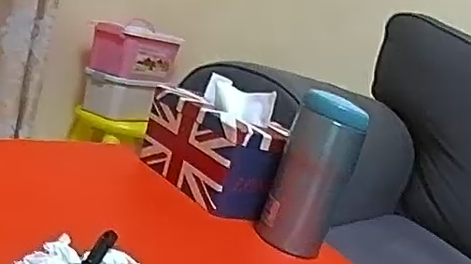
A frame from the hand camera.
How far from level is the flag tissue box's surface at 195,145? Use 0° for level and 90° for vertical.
89°
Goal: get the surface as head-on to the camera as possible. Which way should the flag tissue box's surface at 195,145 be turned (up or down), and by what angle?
Turn it down by 9°
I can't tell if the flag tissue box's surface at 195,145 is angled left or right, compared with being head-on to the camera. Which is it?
Left
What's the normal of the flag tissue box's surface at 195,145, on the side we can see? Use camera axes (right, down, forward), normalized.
[-0.76, -0.12, -0.64]
